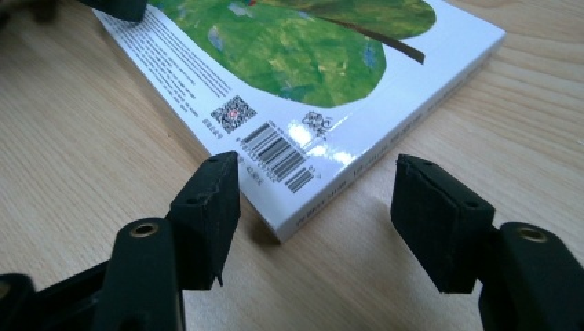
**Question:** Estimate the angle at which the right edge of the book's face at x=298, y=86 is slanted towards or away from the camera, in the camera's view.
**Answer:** 7° towards

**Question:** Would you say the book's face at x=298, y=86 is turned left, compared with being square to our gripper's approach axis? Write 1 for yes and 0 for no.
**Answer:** 1

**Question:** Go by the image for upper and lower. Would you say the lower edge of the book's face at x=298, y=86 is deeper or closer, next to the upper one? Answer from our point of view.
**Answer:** Closer

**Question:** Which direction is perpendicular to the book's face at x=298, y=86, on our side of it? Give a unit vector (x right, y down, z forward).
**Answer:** [-0.11, -0.44, -0.89]

